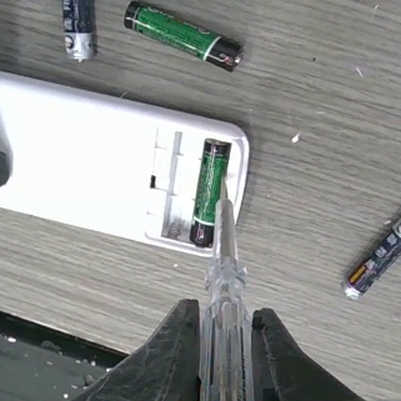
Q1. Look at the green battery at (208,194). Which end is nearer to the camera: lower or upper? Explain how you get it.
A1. Ends: lower (198,246); upper (219,140)
Axis, upper to lower (right, down, forward): (-0.17, 0.91, 0.38)
Result: Upper

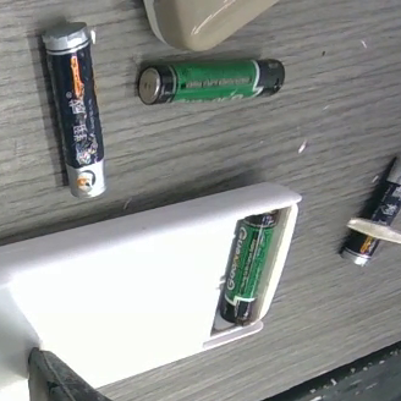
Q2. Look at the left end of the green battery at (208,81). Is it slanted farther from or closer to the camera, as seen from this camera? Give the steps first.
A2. Ends: left (138,87); right (285,75)
Axis, right to left (right, down, forward): (-0.74, 0.11, -0.67)
Result: Closer

